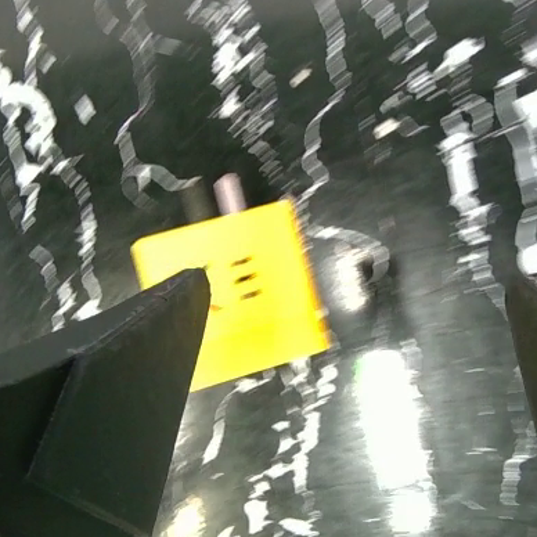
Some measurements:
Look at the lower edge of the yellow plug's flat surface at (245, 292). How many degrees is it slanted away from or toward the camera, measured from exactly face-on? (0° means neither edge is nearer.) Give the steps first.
Normal (right, down, forward): [-0.03, 0.02, -1.00]
Result: 4 degrees away
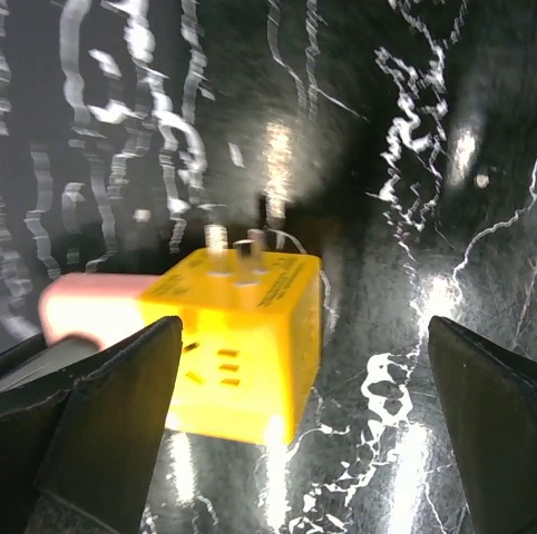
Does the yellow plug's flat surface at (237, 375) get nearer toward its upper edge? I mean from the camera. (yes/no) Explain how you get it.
Normal (right, down, forward): [-0.34, 0.39, -0.86]
Result: yes
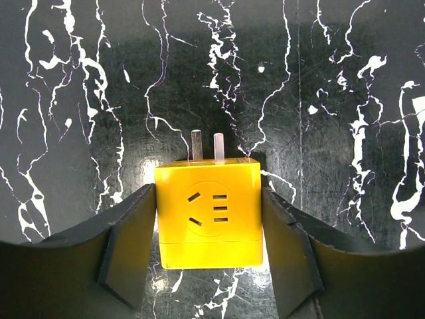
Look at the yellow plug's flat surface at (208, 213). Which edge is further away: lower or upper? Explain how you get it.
Normal (right, down, forward): [-0.07, 0.08, -0.99]
Result: lower
